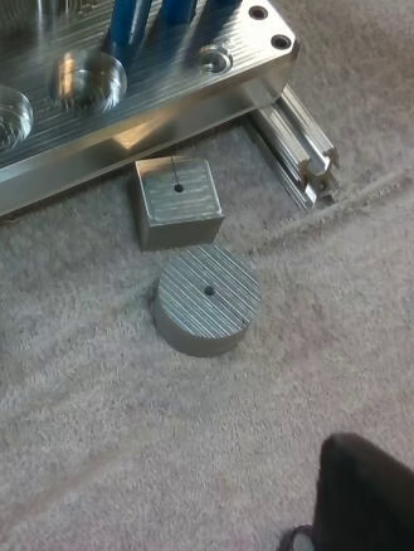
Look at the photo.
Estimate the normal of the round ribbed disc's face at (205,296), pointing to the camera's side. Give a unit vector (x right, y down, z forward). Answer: x=0.16, y=-0.39, z=-0.91
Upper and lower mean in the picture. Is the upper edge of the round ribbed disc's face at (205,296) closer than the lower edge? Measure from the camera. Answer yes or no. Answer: No.
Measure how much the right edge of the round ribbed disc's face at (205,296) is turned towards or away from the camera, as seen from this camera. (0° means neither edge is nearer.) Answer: Away by 10 degrees.
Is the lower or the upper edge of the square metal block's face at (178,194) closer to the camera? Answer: Lower.
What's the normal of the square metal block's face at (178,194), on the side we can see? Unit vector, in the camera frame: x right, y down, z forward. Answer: x=0.15, y=-0.41, z=-0.90
